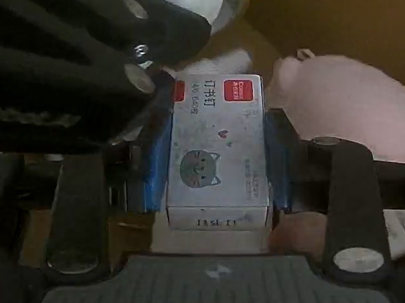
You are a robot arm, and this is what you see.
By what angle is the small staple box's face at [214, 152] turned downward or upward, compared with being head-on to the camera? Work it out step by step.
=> Normal (right, down, forward): x=-0.02, y=-0.52, z=-0.86
Result: 31 degrees up
